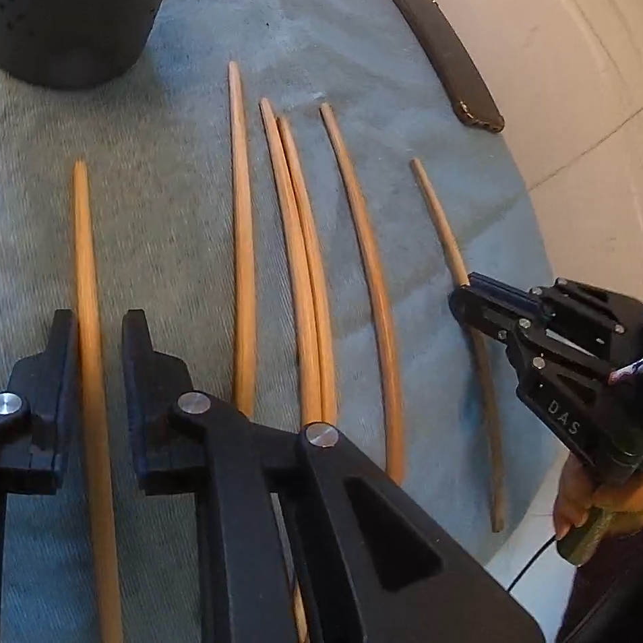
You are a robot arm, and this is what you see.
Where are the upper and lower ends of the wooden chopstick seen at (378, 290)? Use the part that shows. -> (323, 102) and (394, 484)
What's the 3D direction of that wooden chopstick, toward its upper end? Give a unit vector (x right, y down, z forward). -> (-0.18, -0.98, 0.06)
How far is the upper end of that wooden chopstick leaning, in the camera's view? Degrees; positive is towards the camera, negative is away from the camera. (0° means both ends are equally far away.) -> -7
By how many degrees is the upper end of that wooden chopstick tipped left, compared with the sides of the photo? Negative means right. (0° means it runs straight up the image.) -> 11
